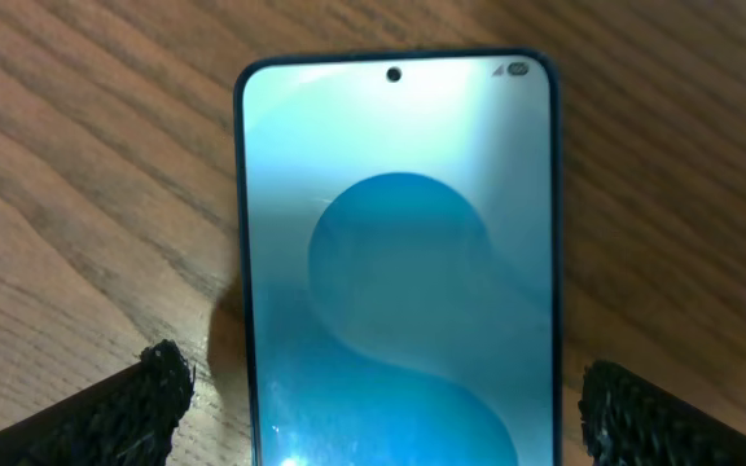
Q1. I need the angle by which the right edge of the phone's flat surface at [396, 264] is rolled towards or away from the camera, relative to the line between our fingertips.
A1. 0 deg

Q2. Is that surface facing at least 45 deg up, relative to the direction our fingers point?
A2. no

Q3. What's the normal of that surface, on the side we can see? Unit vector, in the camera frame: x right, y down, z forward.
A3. (-0.03, 0.07, -1.00)

